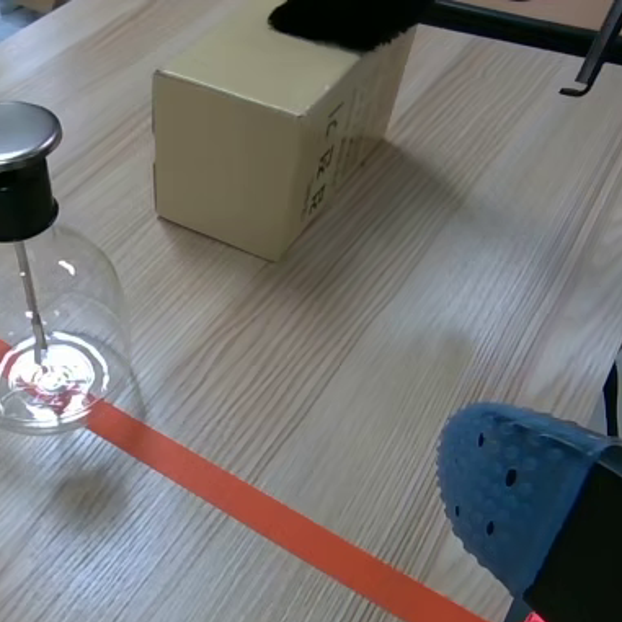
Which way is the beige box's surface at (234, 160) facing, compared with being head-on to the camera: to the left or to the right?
left
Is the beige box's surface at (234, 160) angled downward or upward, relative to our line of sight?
down
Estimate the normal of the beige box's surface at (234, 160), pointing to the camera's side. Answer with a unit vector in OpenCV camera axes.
[-0.40, 0.59, -0.70]
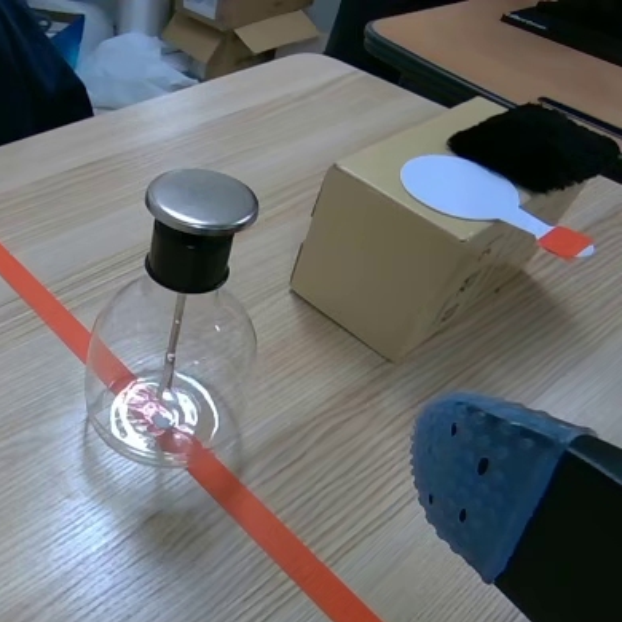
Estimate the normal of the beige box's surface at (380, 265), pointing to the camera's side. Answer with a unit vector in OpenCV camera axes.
[-0.59, 0.39, -0.71]
